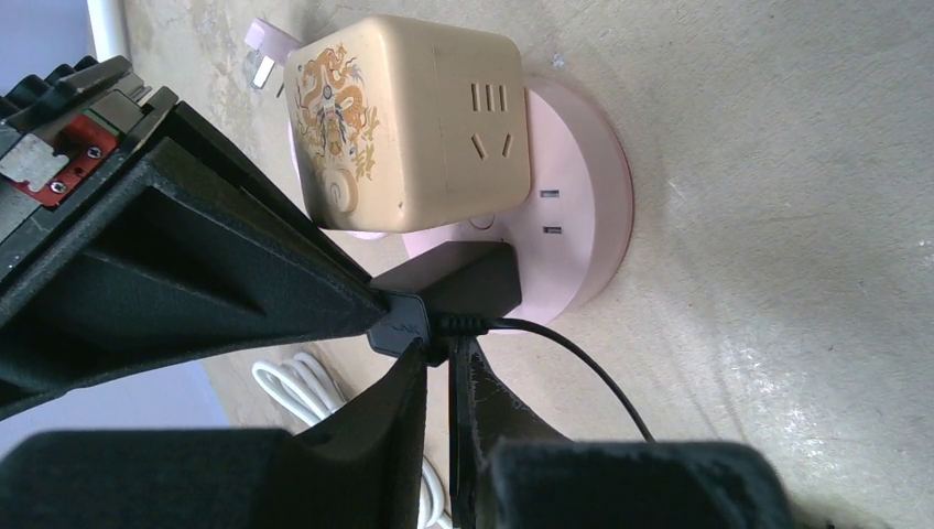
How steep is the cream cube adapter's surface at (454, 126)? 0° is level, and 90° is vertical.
87°
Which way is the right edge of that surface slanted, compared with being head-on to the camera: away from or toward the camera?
away from the camera
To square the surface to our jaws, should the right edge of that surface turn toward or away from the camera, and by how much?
turn it toward the camera by 45°
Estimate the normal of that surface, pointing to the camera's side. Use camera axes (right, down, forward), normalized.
(0.71, 0.08, -0.70)
